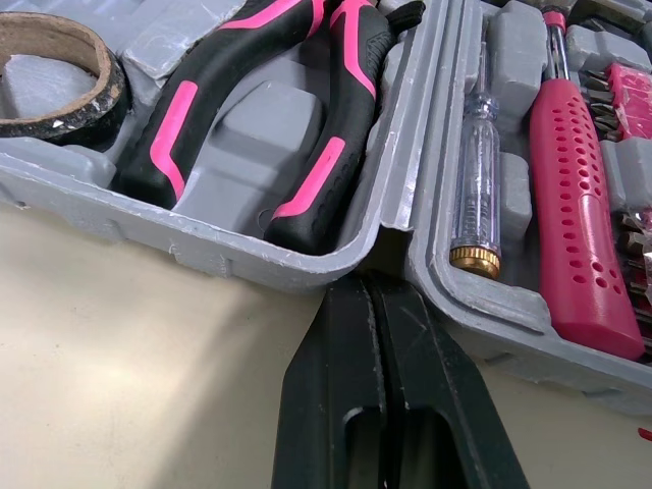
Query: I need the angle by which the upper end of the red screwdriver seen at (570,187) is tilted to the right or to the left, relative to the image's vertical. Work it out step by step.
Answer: Ends: upper (547,10); lower (591,358)
Result: Left by 7°
